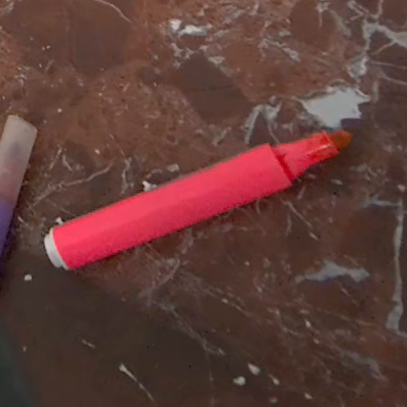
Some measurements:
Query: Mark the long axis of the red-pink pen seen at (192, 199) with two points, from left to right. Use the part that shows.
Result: (48, 256) and (350, 136)
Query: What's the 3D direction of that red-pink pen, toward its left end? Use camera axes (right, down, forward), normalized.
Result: (-0.90, 0.41, 0.12)
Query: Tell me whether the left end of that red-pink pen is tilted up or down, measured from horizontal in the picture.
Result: Down.
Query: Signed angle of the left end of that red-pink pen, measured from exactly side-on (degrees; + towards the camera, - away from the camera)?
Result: -8
